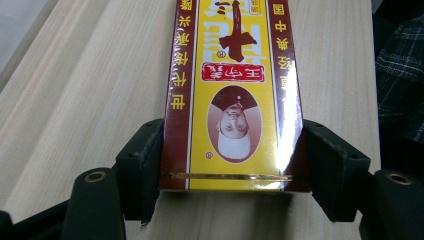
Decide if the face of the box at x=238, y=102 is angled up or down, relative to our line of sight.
up
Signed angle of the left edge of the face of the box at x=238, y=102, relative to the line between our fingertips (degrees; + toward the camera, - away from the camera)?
2
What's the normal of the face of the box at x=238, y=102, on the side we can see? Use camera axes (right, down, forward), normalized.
x=0.04, y=-0.32, z=-0.95
